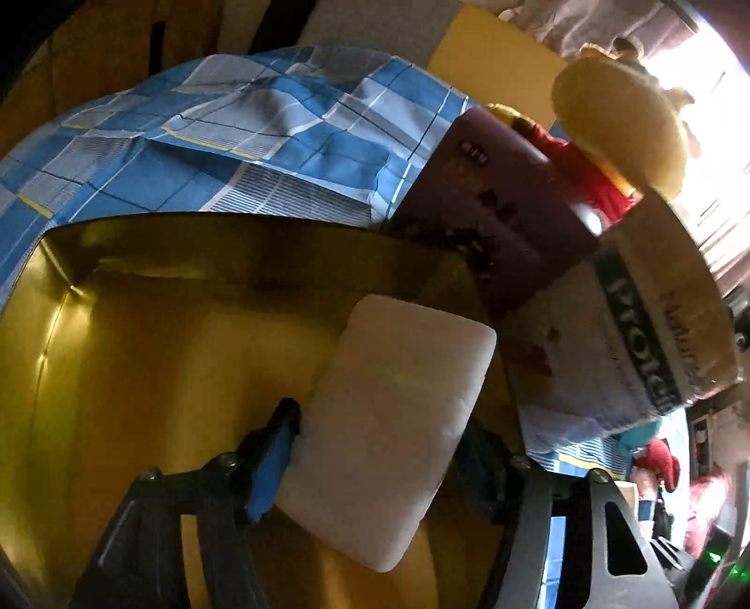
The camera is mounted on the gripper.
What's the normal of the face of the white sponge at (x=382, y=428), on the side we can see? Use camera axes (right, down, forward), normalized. x=-0.25, y=-0.48, z=-0.84
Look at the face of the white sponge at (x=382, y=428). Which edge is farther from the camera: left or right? Left.
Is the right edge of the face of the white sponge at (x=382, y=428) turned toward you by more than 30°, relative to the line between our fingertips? Nope.
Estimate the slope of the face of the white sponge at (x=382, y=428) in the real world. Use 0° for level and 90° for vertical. 32°.
